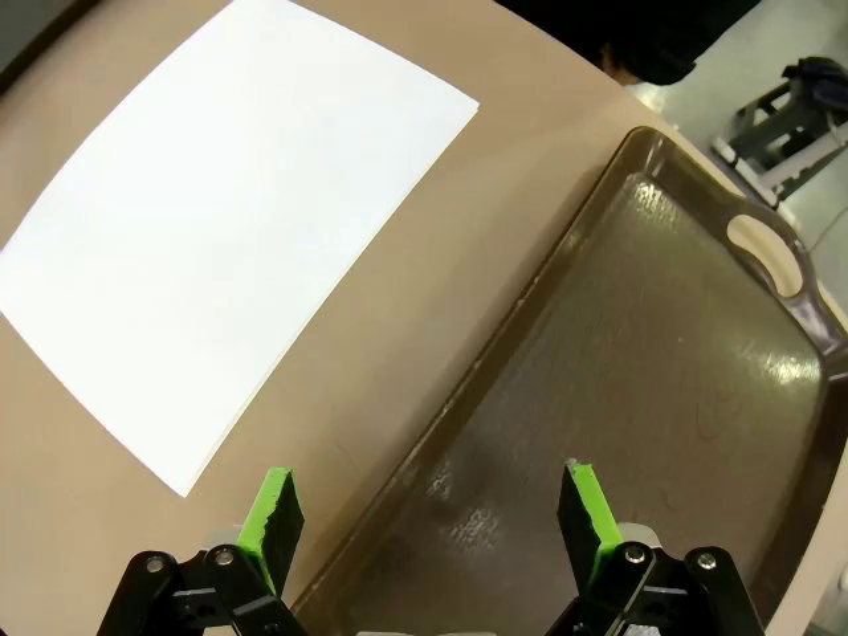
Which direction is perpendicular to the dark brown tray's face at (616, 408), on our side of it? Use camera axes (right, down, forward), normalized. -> [0.14, -0.21, -0.97]
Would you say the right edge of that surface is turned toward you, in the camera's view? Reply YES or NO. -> NO
